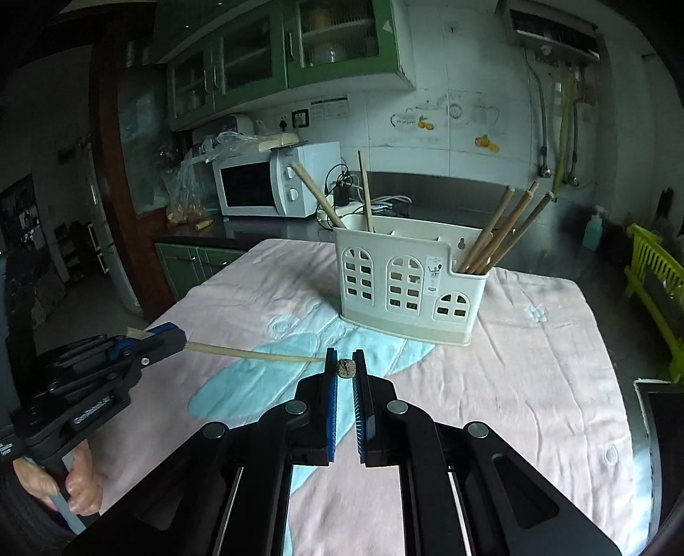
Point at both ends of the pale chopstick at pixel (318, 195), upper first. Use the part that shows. (293, 161) and (342, 230)
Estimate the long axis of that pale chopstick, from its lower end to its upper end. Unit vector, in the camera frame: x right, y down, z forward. [-0.53, -0.69, -0.49]
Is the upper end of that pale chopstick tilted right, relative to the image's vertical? No.
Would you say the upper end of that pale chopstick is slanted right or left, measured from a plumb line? Left.
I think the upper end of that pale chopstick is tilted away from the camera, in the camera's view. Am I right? No.
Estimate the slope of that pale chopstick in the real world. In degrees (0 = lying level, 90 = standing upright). 62 degrees.
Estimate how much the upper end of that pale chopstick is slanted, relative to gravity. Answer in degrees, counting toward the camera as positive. 2
